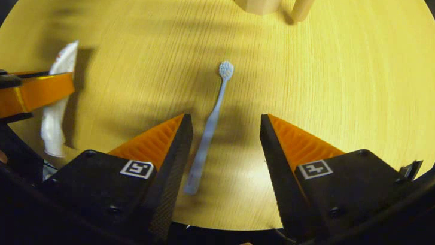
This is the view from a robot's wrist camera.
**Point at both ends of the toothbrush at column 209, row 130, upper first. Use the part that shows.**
column 230, row 61 and column 187, row 195

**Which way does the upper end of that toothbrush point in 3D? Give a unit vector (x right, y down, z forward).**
(0.26, -0.97, 0.00)

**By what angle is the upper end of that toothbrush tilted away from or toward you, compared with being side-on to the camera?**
4° toward

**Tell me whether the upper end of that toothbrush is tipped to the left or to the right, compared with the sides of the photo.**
right

